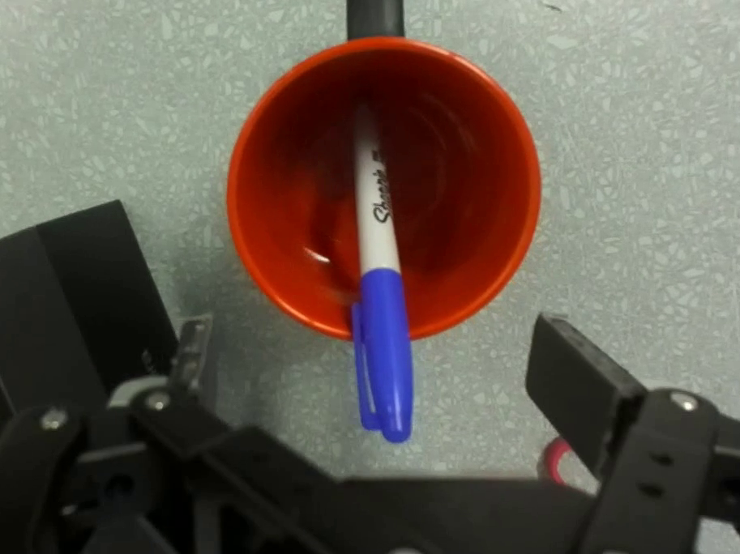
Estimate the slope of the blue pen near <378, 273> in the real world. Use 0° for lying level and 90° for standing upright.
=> 48 degrees
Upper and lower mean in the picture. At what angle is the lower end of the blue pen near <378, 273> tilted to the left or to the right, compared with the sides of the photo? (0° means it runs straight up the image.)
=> 4 degrees to the right
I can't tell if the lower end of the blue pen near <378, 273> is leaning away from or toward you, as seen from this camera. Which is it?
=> toward me
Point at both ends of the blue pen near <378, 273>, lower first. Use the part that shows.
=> <390, 442> and <366, 105>
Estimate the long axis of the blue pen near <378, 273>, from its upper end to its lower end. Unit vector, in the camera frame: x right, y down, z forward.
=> [0.05, 0.83, -0.56]
